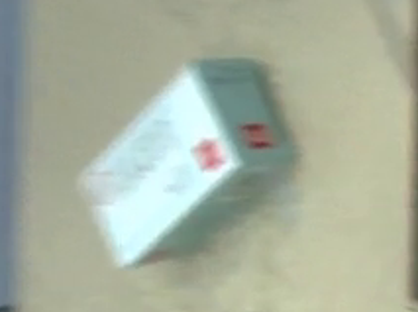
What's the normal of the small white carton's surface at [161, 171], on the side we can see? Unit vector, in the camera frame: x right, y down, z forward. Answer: [-0.80, 0.11, -0.59]
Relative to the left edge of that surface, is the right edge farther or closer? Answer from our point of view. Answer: closer
